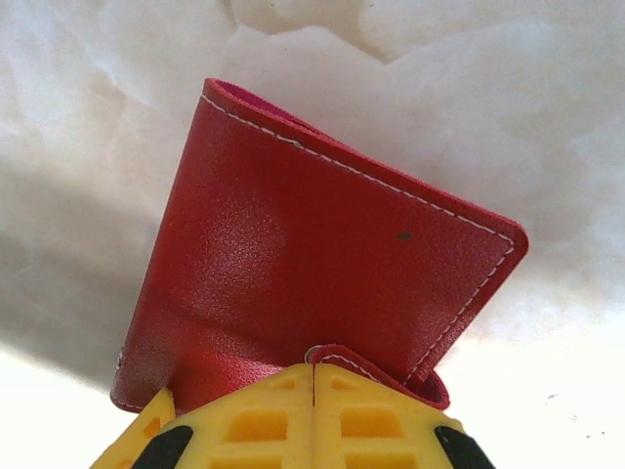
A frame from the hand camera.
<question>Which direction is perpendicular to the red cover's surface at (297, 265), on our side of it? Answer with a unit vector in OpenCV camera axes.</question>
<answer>[-0.15, 0.40, -0.90]</answer>
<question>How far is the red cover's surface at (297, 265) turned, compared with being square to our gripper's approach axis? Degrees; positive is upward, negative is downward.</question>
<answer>1</answer>
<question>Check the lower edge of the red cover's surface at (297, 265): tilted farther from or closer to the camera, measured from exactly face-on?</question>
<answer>Farther from the camera.</answer>
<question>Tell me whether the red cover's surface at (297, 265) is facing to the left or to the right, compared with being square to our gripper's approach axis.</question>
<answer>To the left.</answer>
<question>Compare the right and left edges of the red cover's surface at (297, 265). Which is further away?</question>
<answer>The left edge.</answer>
